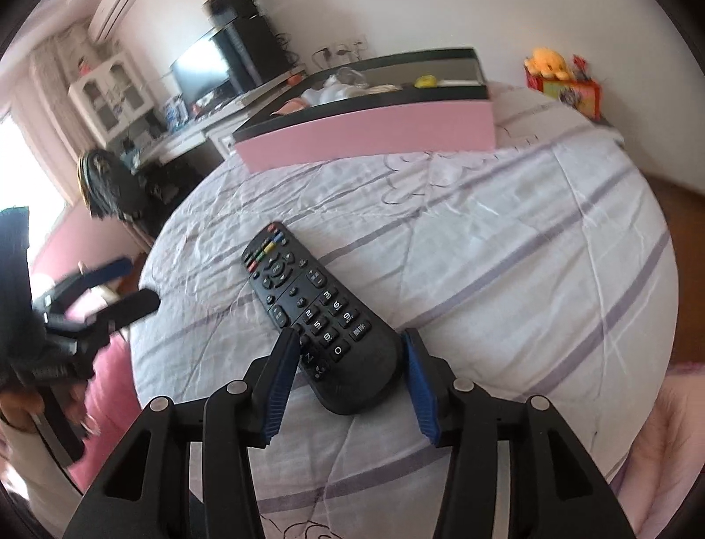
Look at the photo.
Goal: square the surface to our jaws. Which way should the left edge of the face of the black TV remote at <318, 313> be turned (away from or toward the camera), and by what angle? Turn it 26 degrees toward the camera.
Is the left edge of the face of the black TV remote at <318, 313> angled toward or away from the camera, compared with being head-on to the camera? Away from the camera.
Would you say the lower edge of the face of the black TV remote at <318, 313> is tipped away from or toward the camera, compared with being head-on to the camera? Toward the camera.
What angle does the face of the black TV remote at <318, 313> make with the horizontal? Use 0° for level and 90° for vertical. 7 degrees.
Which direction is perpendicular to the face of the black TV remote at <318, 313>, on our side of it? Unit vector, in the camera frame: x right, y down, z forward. [-0.41, -0.53, -0.74]
